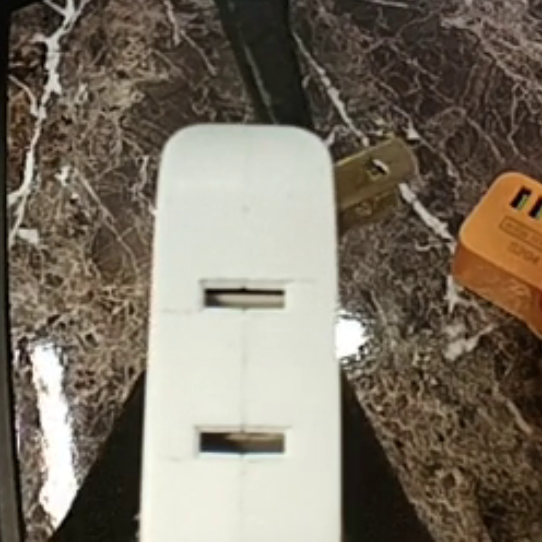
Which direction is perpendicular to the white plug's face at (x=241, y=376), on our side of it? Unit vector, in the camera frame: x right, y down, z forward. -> (0.03, -0.23, -0.97)
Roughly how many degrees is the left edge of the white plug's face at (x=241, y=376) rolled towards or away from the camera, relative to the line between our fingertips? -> 0°
